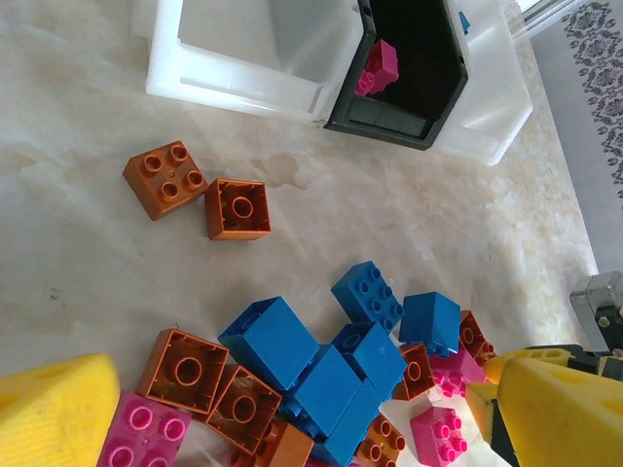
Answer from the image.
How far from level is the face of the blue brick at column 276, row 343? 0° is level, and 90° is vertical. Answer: 1 deg
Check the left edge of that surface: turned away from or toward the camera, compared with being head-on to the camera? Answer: toward the camera
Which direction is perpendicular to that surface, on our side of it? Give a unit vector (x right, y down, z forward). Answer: [0.58, -0.27, -0.77]
